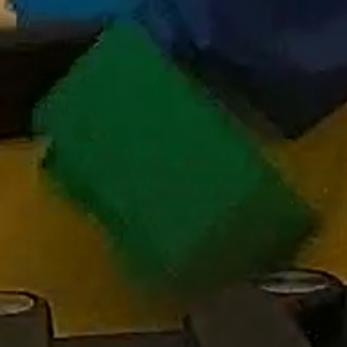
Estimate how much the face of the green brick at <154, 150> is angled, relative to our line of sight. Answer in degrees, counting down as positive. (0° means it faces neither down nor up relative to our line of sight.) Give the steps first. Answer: Normal (right, down, forward): x=-0.21, y=-0.32, z=-0.93
Result: -20
